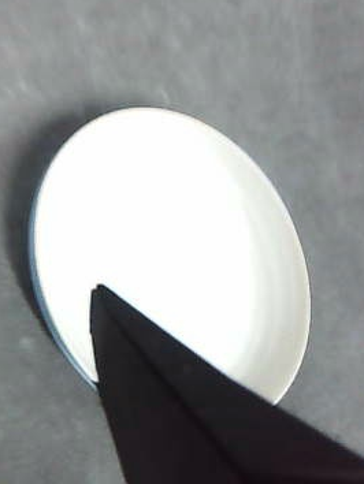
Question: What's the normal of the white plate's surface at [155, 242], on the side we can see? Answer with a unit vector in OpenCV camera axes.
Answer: (0.59, -0.15, -0.80)

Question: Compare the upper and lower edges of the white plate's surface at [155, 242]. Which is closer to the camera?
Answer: the lower edge

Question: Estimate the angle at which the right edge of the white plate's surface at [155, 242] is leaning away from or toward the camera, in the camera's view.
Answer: 34° away from the camera

